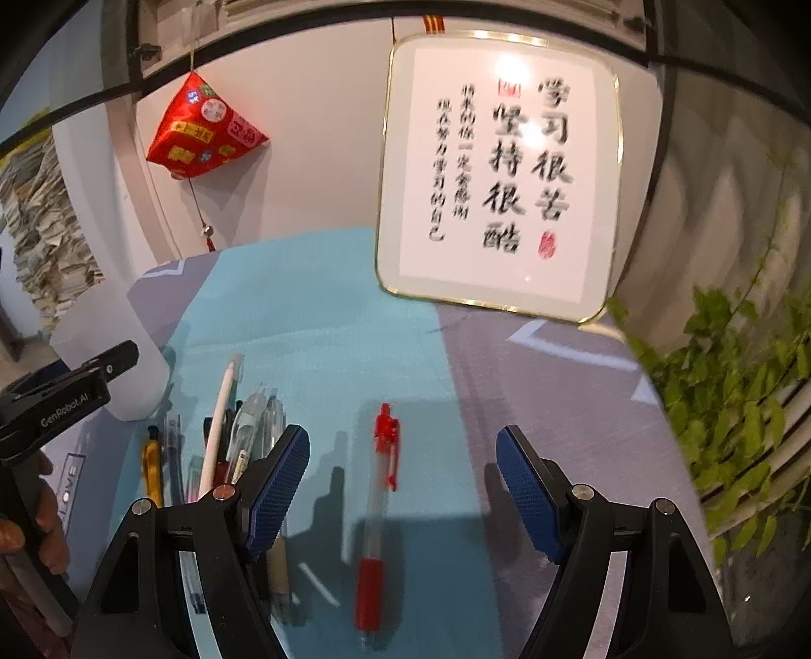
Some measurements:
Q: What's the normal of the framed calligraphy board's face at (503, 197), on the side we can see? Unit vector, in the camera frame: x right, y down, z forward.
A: [-0.26, 0.31, -0.92]
